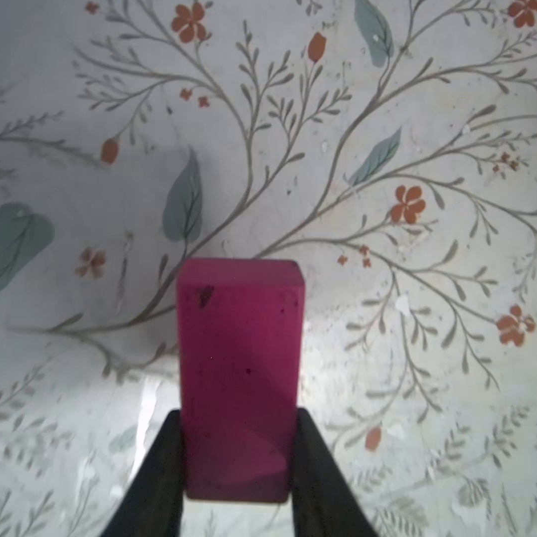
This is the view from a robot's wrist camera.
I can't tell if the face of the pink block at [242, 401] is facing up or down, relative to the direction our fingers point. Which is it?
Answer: Up.
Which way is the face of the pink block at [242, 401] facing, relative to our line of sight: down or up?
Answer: Down.
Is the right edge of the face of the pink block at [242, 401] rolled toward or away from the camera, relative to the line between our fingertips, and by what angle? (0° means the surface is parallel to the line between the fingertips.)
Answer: Toward by 2°.
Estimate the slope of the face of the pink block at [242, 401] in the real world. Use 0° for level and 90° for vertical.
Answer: 15°.
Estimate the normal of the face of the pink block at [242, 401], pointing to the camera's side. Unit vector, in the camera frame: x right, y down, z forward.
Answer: (0.06, 0.36, -0.93)
